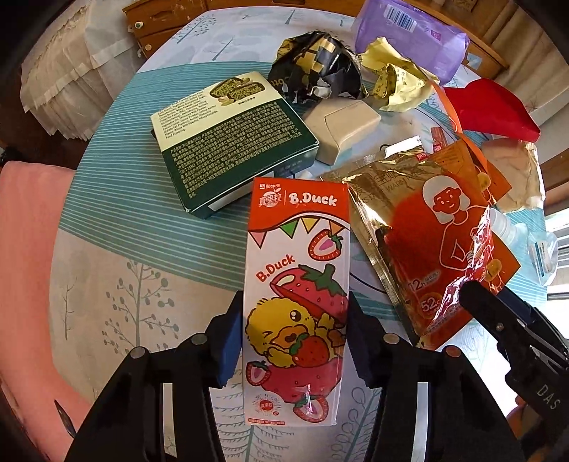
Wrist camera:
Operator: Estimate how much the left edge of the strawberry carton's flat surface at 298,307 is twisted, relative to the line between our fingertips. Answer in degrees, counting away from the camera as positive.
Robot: 0
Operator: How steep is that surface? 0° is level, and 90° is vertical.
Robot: 1°
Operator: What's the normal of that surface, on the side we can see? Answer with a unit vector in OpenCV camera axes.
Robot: [-0.03, -0.23, -0.97]
